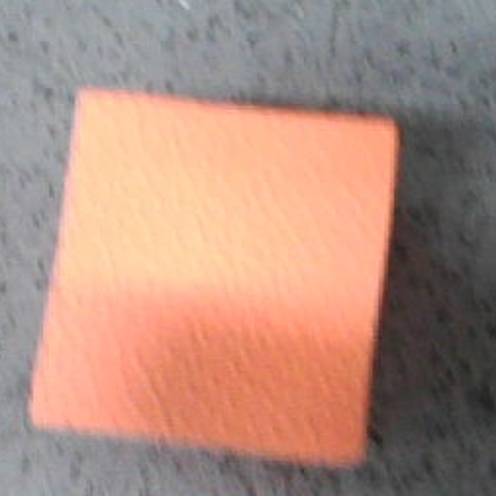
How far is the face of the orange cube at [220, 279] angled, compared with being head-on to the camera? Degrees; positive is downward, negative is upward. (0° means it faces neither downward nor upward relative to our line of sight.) -8
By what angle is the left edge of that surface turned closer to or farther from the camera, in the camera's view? 5 degrees farther
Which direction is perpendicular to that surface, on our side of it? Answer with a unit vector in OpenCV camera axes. (-0.06, -0.16, -0.98)
